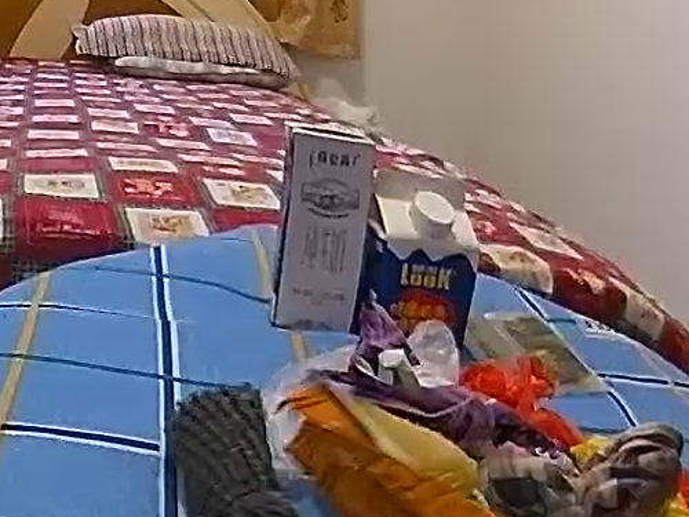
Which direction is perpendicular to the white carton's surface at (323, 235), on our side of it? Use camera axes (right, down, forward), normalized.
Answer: x=0.19, y=0.27, z=-0.94
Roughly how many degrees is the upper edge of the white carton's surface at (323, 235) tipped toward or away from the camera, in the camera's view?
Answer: Toward the camera by 14 degrees
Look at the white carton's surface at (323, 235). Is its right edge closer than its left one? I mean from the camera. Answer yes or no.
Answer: No
